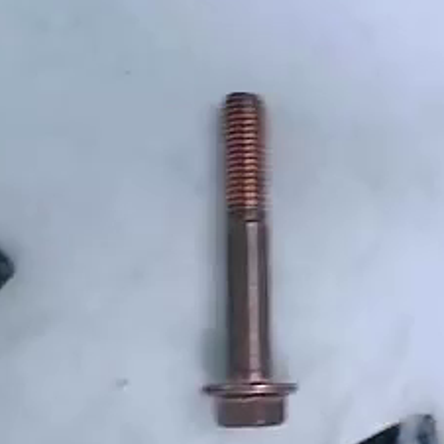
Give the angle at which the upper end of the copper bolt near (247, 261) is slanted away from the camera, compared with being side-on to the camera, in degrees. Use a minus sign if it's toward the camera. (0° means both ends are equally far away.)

7

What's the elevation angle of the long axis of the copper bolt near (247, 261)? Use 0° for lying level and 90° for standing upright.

3 degrees

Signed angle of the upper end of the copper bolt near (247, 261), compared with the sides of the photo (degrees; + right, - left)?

-1

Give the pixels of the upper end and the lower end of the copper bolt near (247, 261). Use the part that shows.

(244, 93) and (250, 426)

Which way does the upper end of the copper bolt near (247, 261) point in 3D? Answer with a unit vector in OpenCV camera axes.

(0.00, -0.99, 0.17)

